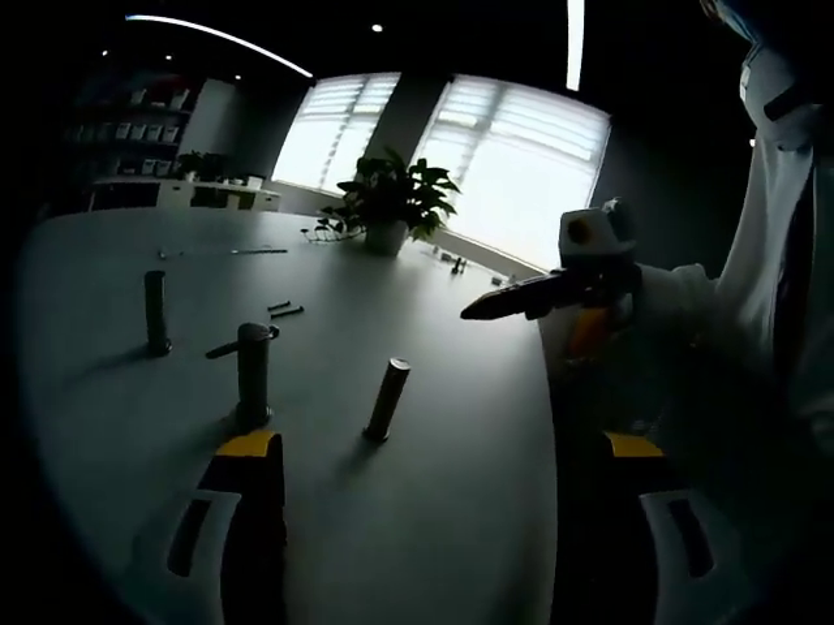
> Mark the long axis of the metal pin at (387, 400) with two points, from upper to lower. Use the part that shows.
(401, 359) and (374, 441)
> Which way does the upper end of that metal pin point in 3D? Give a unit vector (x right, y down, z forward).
[0.32, -0.90, -0.30]
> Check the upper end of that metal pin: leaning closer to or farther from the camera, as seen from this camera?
closer
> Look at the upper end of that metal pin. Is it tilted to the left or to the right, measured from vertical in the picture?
right
